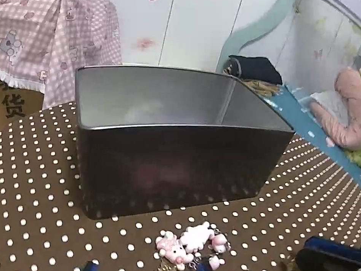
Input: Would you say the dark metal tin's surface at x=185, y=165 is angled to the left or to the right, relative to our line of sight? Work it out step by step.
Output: Normal (right, down, forward): x=0.35, y=0.57, z=-0.74
Result: to the right
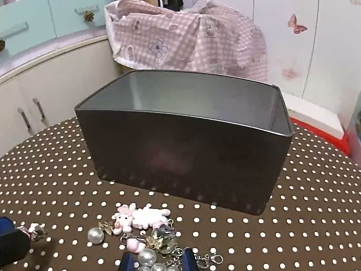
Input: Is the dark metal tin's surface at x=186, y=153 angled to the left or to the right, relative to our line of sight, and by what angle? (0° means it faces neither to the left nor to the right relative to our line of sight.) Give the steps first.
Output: Normal (right, down, forward): x=-0.28, y=0.51, z=-0.81
Result: to the left by 19 degrees
